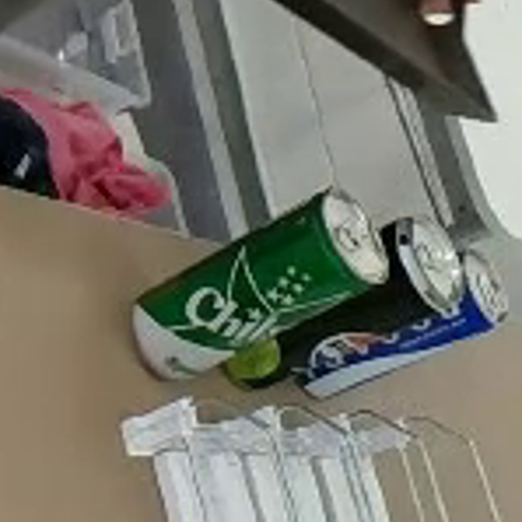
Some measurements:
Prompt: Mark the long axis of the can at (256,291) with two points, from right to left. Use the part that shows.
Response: (372,230) and (141,354)

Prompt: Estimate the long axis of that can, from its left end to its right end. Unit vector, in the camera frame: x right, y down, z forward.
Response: [0.77, -0.42, -0.47]

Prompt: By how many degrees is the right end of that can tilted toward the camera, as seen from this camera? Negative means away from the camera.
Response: 29

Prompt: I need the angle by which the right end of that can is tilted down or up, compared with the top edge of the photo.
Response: 28° up.

